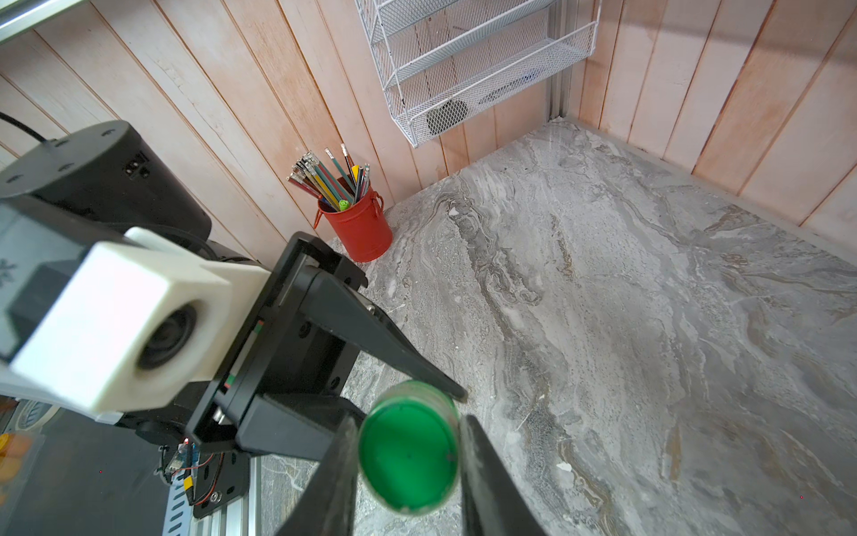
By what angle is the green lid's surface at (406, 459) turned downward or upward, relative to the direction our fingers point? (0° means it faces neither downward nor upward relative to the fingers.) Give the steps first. Normal (right, down, forward): [-0.05, -0.14, -0.99]
Fingers: [-0.04, -0.46, 0.89]
Result: 35° upward
